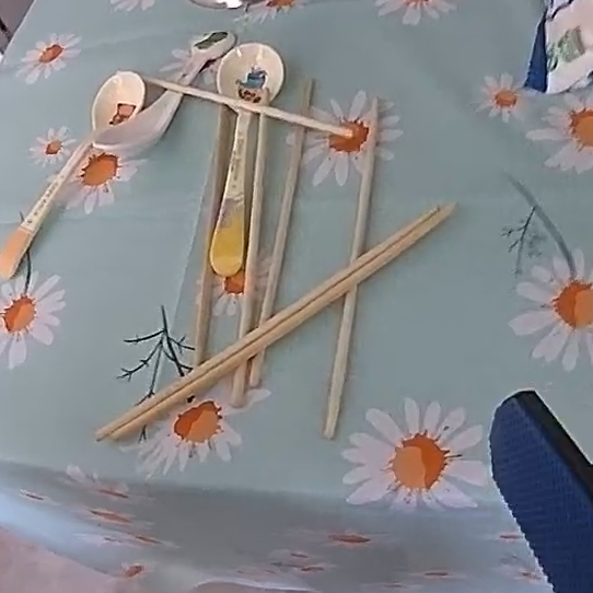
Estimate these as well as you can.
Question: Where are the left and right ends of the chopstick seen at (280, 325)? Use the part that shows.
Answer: (101, 441) and (453, 203)

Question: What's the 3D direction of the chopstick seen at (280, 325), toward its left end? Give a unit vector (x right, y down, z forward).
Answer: x=-0.82, y=0.56, z=-0.11

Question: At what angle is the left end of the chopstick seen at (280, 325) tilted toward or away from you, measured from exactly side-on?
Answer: 4° toward

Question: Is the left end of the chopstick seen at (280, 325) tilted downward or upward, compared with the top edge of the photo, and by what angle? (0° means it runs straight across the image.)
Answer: 34° down

